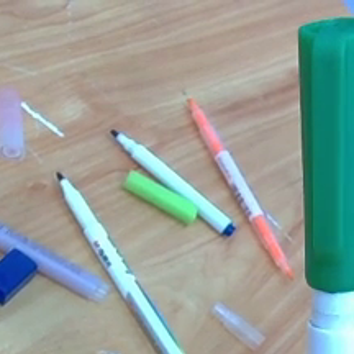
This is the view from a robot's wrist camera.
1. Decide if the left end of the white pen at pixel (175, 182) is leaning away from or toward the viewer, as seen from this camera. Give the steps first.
Ends: left (112, 130); right (234, 231)
Axis, right to left (right, down, forward): x=-0.77, y=-0.62, z=0.17
Result: away
